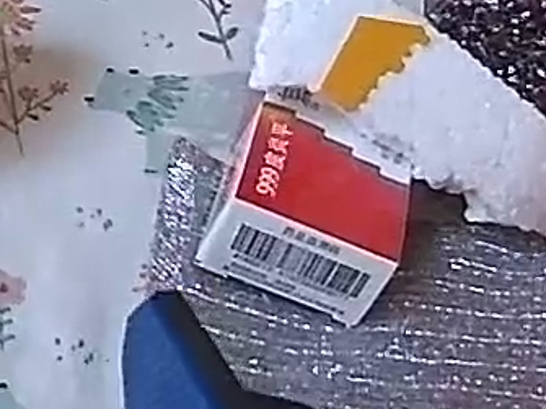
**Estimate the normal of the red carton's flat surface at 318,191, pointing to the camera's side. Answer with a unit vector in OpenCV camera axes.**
[0.34, -0.61, -0.72]

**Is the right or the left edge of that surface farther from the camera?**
the right edge

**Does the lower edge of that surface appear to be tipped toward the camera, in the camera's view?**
yes

